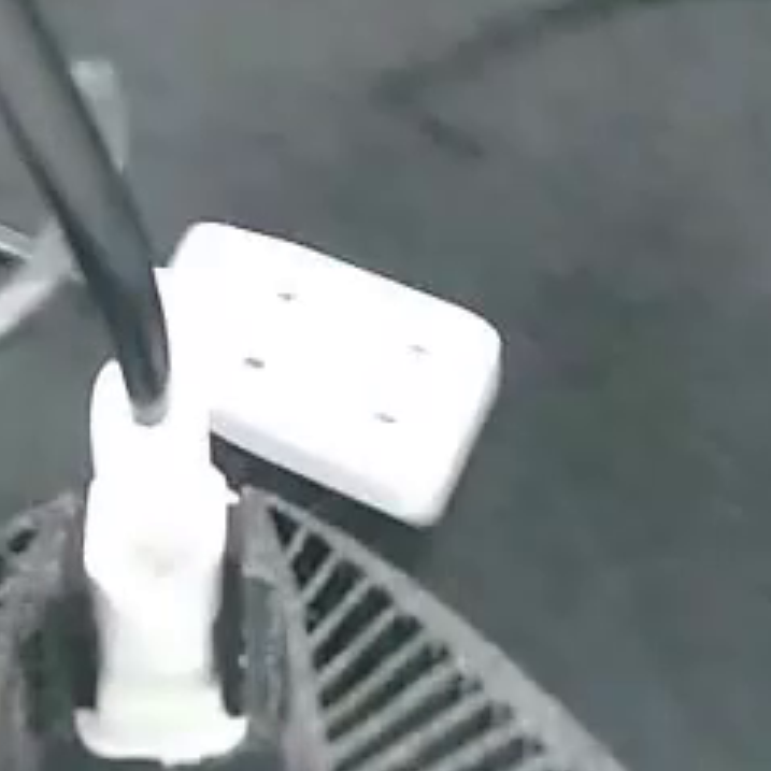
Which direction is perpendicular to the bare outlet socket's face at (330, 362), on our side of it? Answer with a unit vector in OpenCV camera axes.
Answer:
x=0.02, y=-0.33, z=-0.94
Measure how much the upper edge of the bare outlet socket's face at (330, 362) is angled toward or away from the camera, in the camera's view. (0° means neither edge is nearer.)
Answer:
20 deg away
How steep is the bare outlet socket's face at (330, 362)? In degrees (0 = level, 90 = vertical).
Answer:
1 deg
